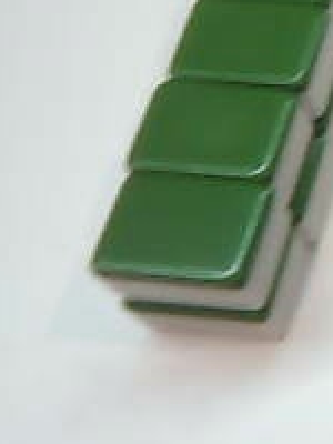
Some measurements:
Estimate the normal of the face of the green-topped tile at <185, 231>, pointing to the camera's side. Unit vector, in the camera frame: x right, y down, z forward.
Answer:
x=-0.37, y=-0.45, z=-0.81
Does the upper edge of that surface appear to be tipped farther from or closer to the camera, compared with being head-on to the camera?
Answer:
farther from the camera
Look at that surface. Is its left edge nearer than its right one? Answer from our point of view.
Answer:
no
